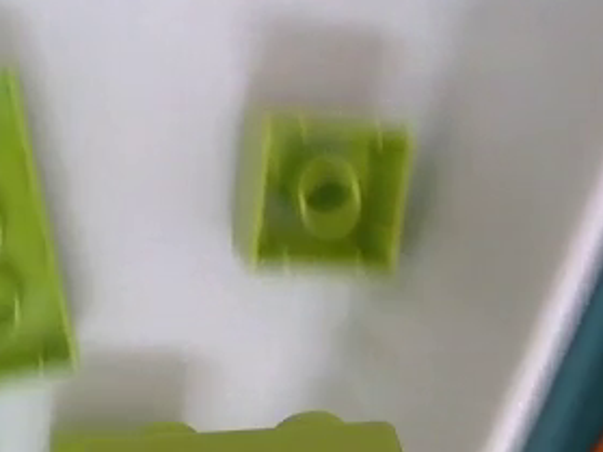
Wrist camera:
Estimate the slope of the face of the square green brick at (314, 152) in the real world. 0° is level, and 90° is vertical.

5 degrees

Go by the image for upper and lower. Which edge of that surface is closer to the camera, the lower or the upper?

the upper edge

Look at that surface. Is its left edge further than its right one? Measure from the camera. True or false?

false

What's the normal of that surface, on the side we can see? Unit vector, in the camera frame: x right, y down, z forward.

[0.23, 0.31, -0.92]

